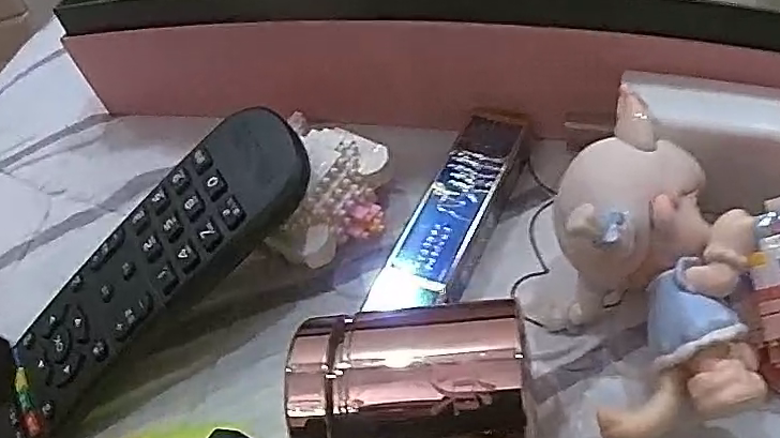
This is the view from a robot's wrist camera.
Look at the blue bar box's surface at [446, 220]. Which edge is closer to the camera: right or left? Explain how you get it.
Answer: Normal (right, down, forward): [-0.21, -0.57, -0.79]
Result: Right.
